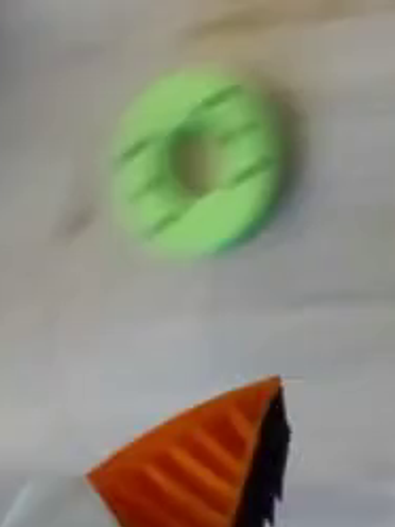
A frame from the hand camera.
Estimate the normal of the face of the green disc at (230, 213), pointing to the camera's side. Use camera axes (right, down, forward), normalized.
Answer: (-0.54, 0.02, -0.84)
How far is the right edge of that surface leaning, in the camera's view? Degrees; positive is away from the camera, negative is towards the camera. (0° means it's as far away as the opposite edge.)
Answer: -30
